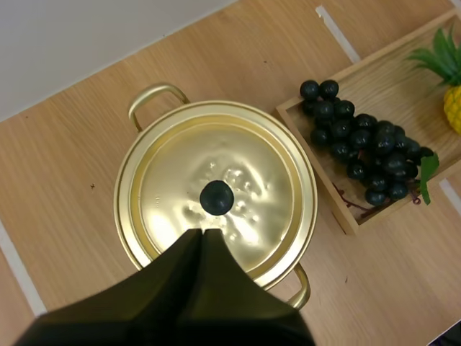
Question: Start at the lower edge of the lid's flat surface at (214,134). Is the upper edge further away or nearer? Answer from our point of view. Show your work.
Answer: Normal (right, down, forward): [0.04, -0.13, -0.99]
Result: Further away.

